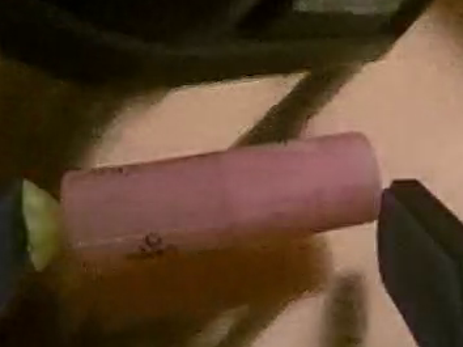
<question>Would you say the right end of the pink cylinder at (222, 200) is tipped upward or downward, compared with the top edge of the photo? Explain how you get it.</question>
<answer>Ends: right (380, 171); left (63, 224)
Result: up</answer>
